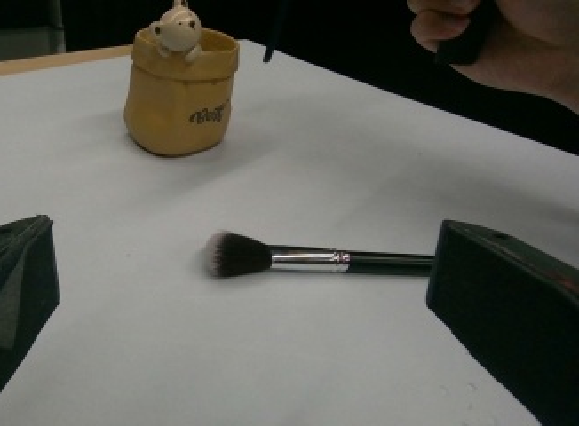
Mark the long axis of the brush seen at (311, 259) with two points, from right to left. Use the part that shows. (432, 266) and (206, 253)
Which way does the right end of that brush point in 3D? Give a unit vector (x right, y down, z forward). [0.92, 0.08, 0.39]
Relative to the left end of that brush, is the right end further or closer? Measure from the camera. Further.
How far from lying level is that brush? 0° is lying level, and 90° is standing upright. 3 degrees.
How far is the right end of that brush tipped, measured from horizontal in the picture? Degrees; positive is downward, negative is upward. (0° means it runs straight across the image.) 3
